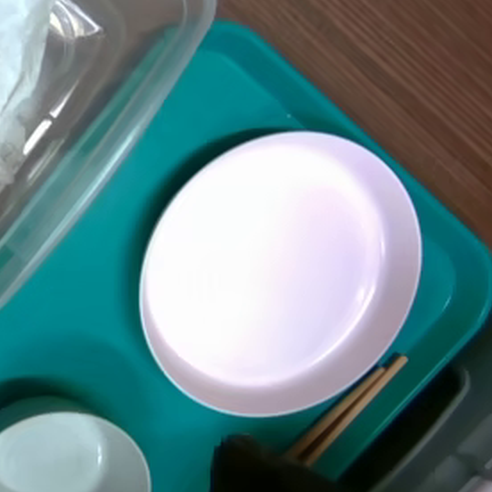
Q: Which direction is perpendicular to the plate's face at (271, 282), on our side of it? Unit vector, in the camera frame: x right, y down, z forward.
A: (0.52, 0.21, -0.83)
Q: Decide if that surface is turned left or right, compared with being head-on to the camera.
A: Right
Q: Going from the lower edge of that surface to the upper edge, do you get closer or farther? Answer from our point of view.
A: Closer
